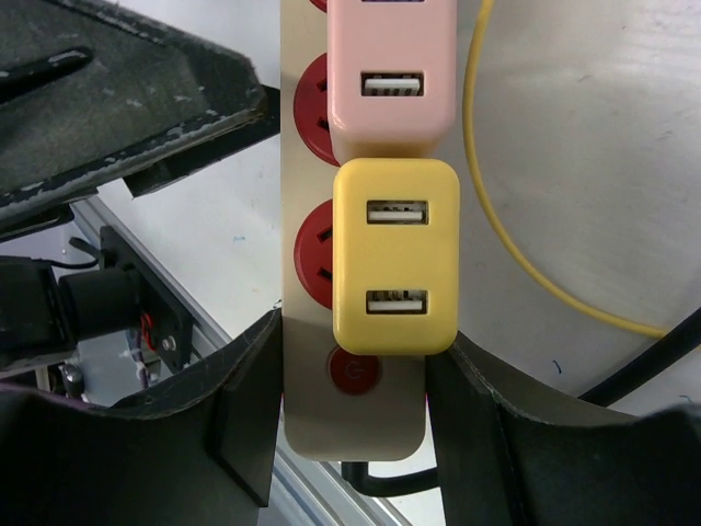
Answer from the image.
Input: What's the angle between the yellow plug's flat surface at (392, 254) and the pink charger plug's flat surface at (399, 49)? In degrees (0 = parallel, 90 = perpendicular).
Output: 3°
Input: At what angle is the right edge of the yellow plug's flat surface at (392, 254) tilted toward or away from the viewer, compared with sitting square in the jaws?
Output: toward the viewer by 2°
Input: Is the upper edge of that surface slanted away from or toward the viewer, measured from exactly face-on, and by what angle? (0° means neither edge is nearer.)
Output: toward the viewer by 1°
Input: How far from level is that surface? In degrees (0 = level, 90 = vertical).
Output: 42°
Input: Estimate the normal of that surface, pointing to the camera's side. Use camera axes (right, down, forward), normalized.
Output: [-0.06, 0.04, -1.00]
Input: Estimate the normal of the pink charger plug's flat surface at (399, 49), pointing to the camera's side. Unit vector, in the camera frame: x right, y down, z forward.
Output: [-0.02, 0.03, -1.00]
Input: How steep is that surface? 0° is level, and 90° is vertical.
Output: 45°
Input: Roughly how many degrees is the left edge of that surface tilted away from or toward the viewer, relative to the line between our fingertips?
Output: 0°
